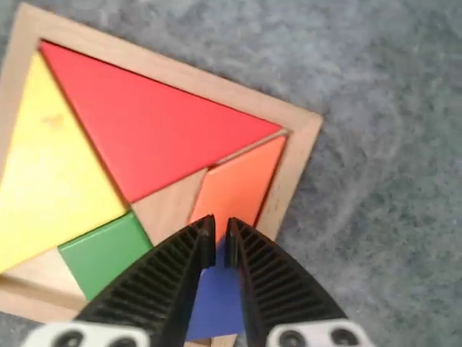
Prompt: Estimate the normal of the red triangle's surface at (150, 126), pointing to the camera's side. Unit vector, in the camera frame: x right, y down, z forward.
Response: (0.09, 0.17, -0.98)

